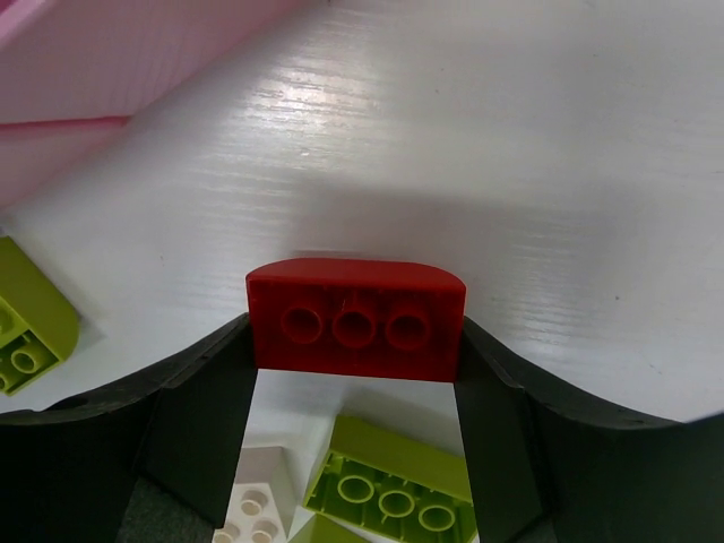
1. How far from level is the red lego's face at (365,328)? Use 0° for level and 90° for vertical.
3°.
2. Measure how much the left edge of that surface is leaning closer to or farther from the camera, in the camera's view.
Farther by 7°.
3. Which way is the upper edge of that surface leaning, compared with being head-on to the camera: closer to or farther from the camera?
Closer.
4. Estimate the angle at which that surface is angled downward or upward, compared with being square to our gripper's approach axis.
Up by 32°.
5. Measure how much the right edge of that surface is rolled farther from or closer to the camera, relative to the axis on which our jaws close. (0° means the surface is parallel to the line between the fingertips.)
Closer by 5°.
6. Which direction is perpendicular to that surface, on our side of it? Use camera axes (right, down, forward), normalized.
(-0.12, 0.32, -0.94)
